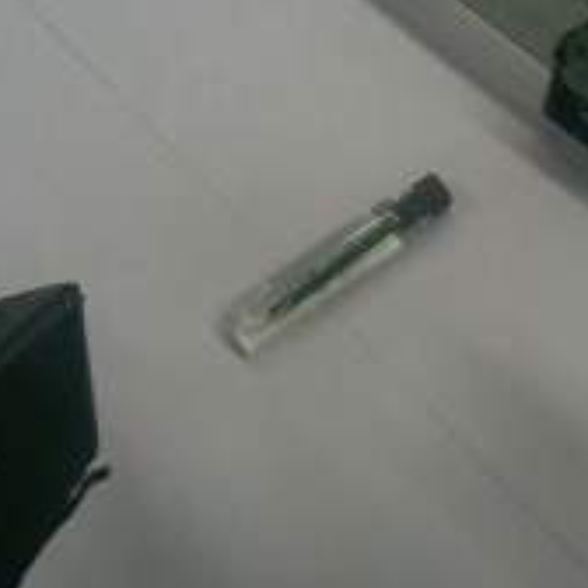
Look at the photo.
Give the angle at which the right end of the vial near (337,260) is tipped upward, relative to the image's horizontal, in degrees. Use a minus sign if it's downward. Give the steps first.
Ends: right (445,186); left (228,336)
Result: 35
